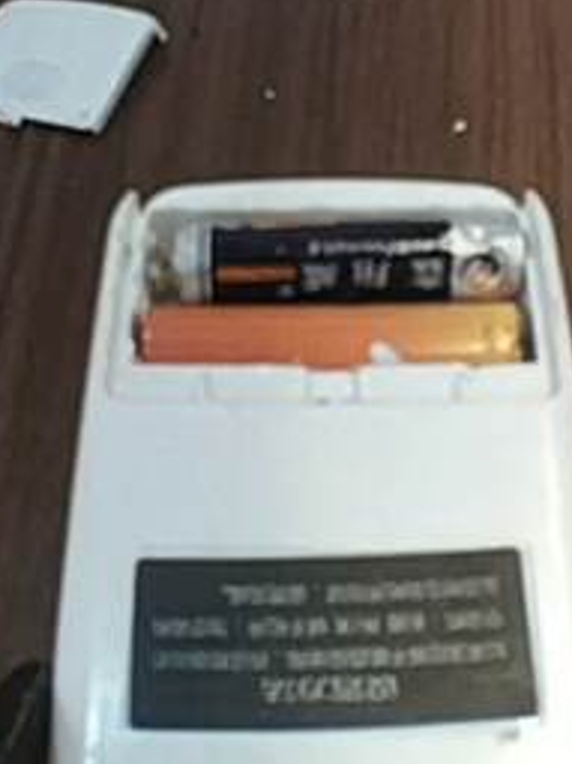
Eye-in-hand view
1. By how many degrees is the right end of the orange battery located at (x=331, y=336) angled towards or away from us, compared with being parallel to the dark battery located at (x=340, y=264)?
2 degrees away from us
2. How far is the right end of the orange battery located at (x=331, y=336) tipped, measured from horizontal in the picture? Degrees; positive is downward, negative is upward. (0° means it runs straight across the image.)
-1
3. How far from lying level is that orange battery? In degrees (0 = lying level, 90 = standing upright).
12 degrees
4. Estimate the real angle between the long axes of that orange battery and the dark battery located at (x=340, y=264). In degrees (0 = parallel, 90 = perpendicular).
2 degrees
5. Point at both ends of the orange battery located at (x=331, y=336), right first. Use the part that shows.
(x=522, y=331) and (x=139, y=338)
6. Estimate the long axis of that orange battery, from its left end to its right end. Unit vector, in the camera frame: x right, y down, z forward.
[1.00, -0.01, -0.04]
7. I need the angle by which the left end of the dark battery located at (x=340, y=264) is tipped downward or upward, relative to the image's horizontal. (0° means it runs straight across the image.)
0 degrees
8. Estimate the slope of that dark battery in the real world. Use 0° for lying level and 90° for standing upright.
11 degrees
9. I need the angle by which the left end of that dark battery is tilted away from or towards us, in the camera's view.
1 degree away from us
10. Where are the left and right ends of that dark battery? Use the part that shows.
(x=154, y=264) and (x=525, y=263)
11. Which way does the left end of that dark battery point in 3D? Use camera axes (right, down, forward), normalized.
[-1.00, 0.00, 0.07]
